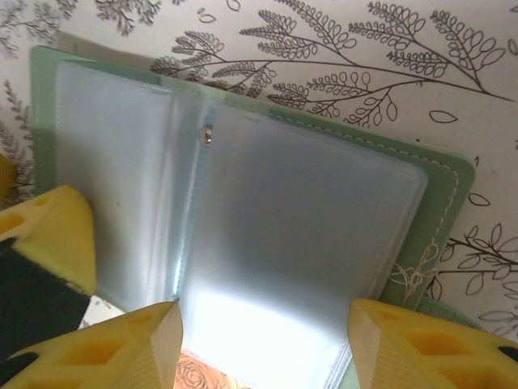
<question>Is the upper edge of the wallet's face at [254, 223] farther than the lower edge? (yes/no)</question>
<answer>no</answer>
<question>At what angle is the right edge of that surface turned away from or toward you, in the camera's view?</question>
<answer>24 deg toward</answer>
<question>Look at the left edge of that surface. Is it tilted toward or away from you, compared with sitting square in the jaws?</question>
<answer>away</answer>
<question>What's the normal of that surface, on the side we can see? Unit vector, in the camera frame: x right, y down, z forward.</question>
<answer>x=-0.38, y=0.22, z=-0.90</answer>
